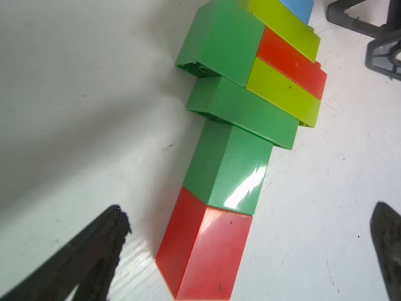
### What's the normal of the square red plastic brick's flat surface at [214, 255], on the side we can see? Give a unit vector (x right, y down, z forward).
x=0.39, y=0.21, z=-0.90

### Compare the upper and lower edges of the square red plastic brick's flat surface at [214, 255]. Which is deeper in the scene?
Lower.

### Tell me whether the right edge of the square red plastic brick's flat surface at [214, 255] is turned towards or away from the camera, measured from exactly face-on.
Away.

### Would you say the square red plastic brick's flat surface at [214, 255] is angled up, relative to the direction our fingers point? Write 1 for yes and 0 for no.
1

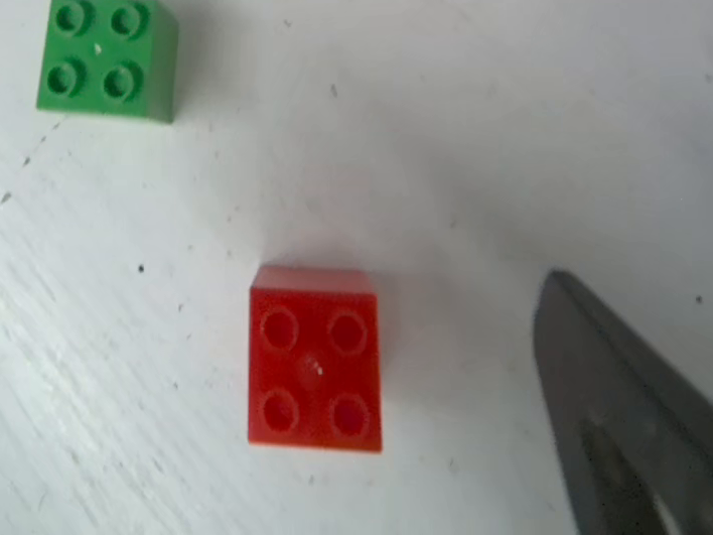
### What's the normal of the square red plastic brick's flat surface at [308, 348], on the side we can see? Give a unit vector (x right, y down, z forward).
x=0.14, y=0.15, z=-0.98

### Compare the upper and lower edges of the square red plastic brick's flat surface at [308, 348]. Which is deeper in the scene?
Lower.

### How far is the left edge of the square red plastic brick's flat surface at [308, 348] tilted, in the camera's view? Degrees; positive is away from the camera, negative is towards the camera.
-4

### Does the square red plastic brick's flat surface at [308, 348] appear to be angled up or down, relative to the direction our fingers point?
Up.

